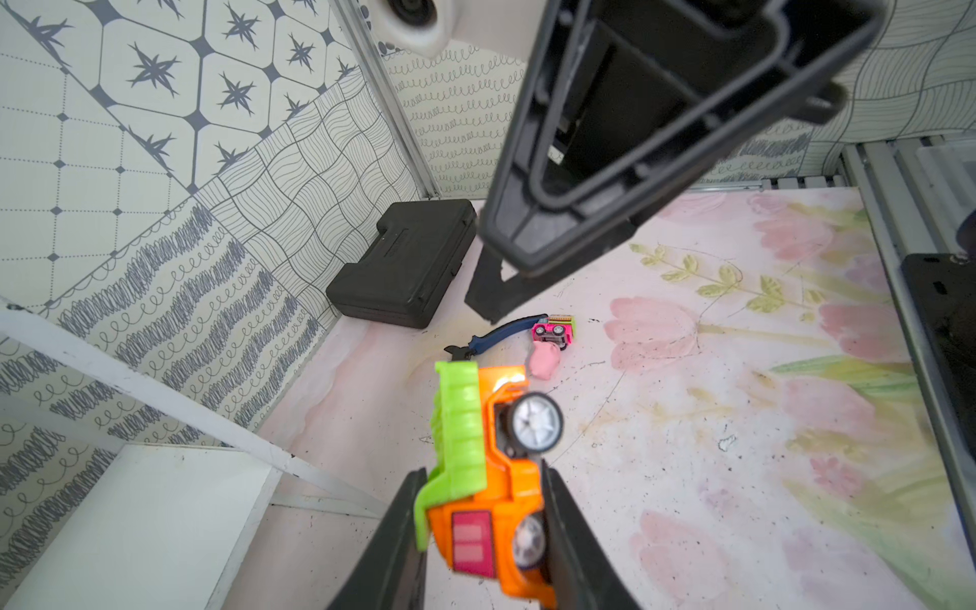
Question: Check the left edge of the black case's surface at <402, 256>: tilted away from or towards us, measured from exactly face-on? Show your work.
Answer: Normal (right, down, forward): [-0.29, -0.63, -0.72]
Result: away

